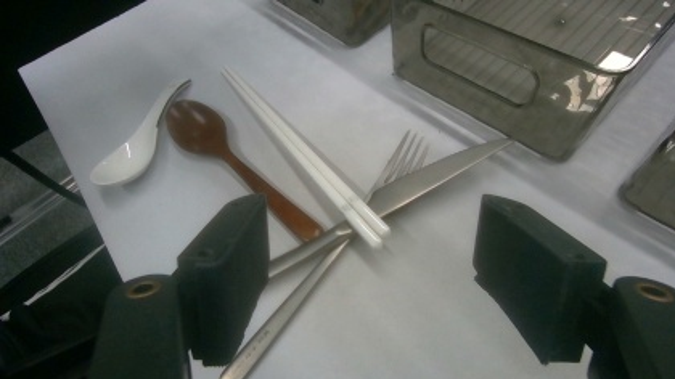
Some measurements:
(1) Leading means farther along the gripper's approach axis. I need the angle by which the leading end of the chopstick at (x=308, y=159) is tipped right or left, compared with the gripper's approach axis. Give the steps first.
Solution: Ends: upper (x=224, y=69); lower (x=385, y=241)
Axis, lower to upper (right, down, forward): [-0.54, -0.58, 0.62]
Fingers: [0.00, -0.28, 0.96]
Result: 36° left
